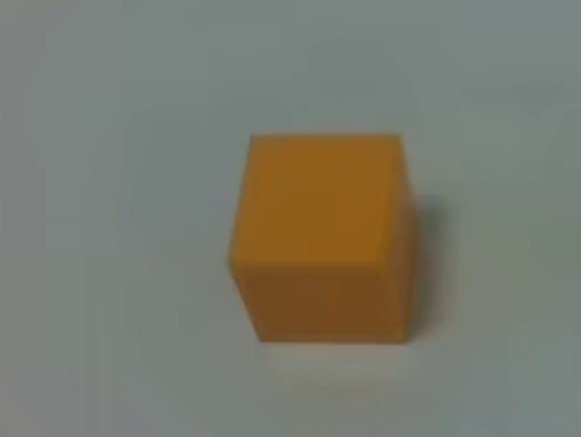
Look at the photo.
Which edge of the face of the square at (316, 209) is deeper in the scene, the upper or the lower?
Upper

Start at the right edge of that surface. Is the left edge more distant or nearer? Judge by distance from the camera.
More distant

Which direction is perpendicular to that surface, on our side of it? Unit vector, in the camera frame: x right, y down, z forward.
(-0.17, -0.56, -0.81)

